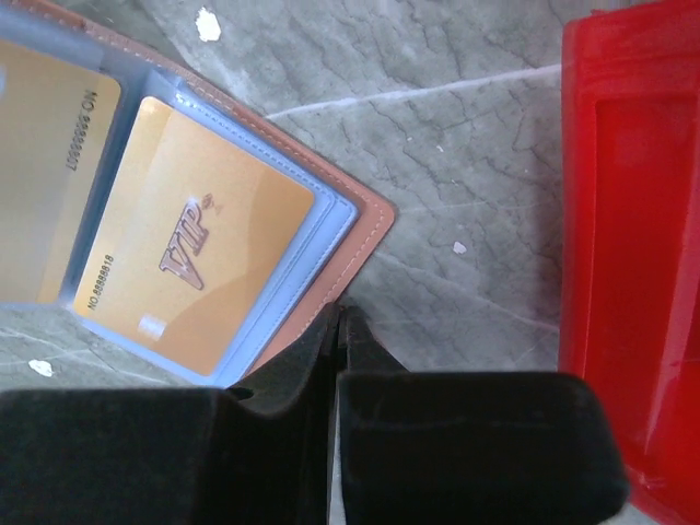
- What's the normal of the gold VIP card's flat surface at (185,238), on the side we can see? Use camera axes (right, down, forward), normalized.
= x=-0.07, y=0.43, z=-0.90
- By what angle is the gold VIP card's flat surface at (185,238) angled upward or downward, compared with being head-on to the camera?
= down by 25°
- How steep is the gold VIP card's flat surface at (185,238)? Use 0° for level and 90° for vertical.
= 3°
